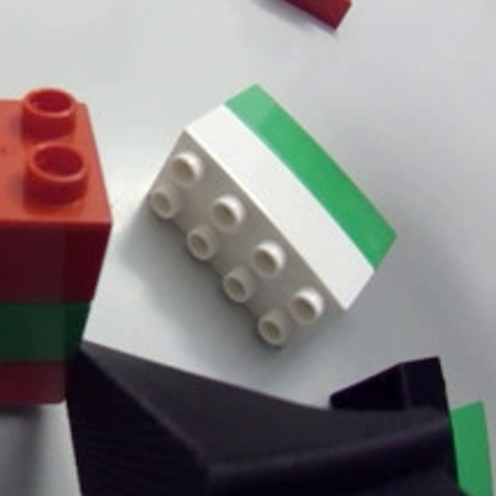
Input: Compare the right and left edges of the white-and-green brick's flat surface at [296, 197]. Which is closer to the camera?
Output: Left
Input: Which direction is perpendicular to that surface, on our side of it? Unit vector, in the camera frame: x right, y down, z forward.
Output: x=0.48, y=-0.45, z=-0.75
